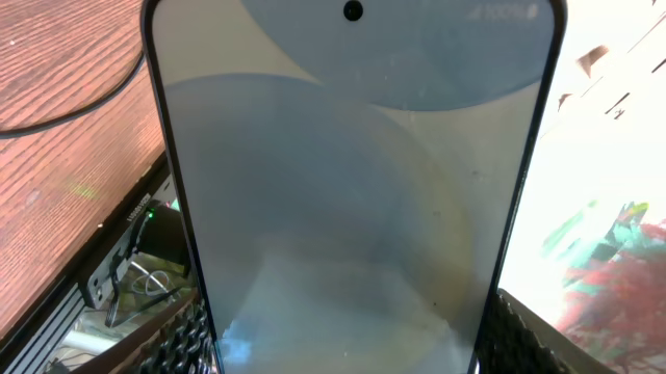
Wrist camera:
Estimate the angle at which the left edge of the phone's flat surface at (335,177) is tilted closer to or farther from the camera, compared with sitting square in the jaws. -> Farther by 2°
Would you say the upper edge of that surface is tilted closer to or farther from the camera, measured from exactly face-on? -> Closer
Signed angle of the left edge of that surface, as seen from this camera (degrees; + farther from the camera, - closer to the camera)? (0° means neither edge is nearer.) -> 2
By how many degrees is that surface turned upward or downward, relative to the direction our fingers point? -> Up by 1°
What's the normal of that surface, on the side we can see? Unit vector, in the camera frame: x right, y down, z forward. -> x=-0.04, y=0.42, z=-0.91
